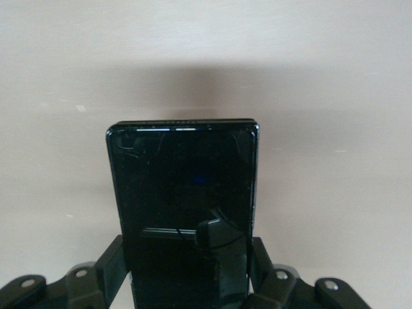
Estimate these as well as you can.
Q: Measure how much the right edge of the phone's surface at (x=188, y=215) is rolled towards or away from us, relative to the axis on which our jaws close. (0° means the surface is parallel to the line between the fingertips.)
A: towards us by 1 degree
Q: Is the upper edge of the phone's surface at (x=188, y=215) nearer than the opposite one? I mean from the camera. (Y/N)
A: Y
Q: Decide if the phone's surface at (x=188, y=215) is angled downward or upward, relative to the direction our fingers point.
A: downward
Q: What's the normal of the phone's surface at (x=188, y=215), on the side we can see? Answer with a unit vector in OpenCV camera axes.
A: (-0.01, 0.31, -0.95)
